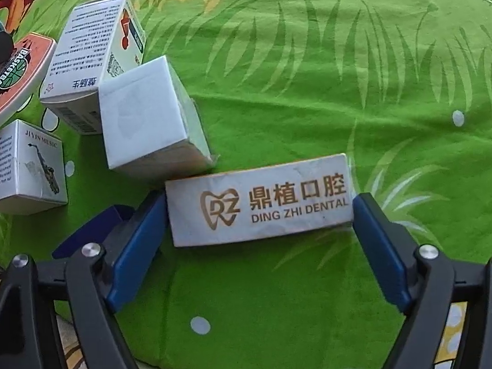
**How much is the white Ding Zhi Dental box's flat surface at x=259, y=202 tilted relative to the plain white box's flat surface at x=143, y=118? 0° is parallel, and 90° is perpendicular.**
9°

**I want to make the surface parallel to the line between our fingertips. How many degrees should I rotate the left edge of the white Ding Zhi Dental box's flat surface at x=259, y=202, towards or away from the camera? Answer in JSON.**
{"turn": "towards", "degrees": 2}

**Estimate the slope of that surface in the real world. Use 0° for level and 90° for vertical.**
9°

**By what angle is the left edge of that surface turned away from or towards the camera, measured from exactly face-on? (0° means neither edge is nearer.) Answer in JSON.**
{"direction": "away", "degrees": 2}

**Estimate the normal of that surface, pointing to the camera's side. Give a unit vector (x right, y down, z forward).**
x=-0.08, y=-0.02, z=-1.00

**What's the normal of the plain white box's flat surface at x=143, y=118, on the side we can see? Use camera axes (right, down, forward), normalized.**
x=-0.09, y=-0.17, z=-0.98

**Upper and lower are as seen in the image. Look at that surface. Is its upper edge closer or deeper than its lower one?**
deeper

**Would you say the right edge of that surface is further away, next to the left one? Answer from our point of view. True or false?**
false

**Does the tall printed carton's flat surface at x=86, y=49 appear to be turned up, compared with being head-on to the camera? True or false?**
true

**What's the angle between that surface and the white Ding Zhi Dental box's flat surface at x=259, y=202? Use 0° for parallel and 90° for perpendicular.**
11°

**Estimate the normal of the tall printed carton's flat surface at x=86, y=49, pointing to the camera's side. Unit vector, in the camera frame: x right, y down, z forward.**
x=-0.04, y=-0.21, z=-0.98

